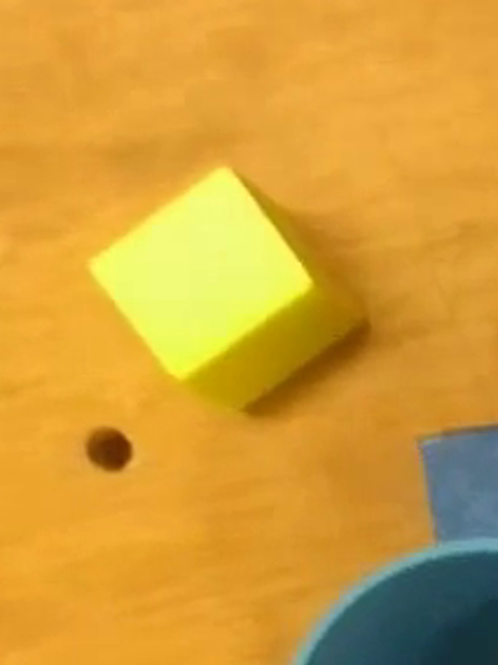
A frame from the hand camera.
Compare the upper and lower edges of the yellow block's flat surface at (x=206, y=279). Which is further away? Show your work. Normal (right, down, forward): x=-0.33, y=-0.11, z=-0.94
Result: The upper edge.
